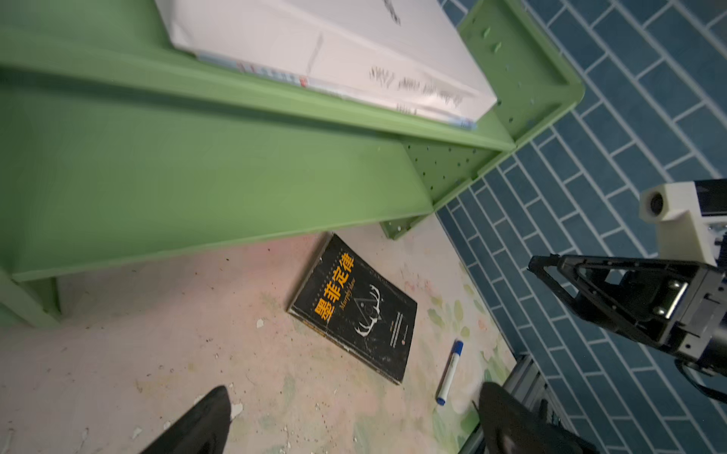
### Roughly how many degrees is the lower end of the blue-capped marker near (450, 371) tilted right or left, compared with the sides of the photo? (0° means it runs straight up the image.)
18° left

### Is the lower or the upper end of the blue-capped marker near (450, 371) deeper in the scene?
the upper end

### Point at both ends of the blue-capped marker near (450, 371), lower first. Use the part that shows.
(439, 404) and (460, 340)

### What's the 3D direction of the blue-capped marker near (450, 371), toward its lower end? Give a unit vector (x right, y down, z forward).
x=-0.51, y=0.42, z=-0.75

